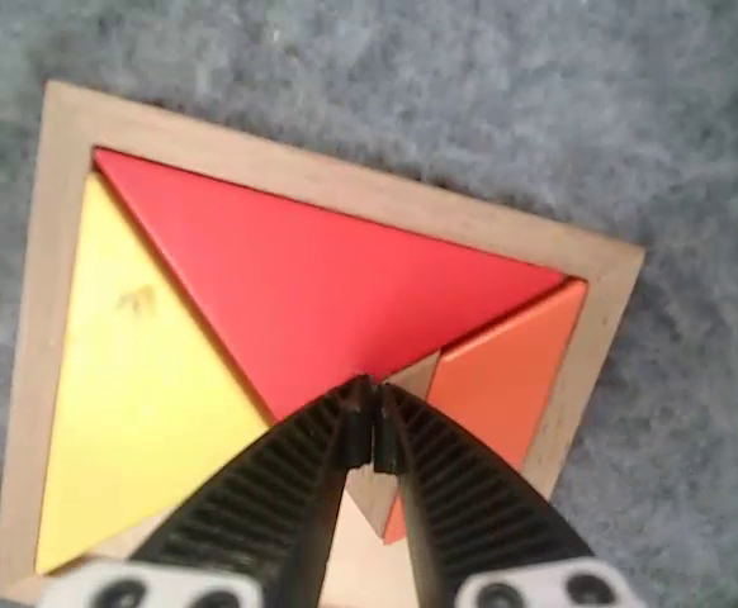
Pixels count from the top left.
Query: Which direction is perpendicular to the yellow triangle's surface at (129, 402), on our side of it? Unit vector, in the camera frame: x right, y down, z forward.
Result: [-0.09, 0.27, -0.96]
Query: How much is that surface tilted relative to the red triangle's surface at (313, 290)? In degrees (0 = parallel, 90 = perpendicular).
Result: 4°.
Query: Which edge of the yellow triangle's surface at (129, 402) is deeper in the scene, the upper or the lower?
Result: Lower.
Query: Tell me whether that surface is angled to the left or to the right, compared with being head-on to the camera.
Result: Left.
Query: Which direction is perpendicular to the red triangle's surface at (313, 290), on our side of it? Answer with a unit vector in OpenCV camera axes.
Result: [-0.03, 0.26, -0.97]
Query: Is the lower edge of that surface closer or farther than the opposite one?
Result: Farther.
